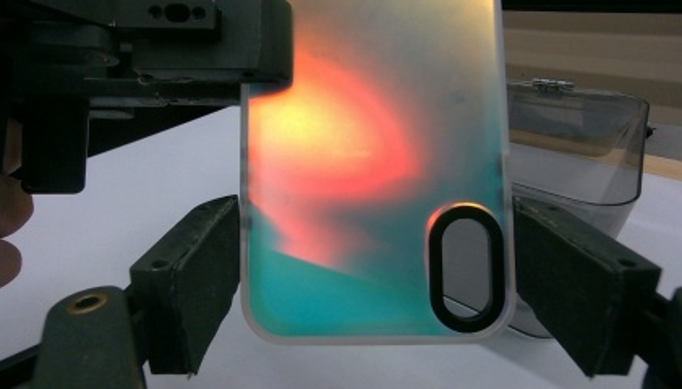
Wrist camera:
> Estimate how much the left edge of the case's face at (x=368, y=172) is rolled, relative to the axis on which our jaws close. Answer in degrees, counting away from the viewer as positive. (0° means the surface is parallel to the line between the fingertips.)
0
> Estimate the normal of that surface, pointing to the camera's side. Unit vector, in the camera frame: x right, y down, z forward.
x=-0.01, y=-0.08, z=-1.00
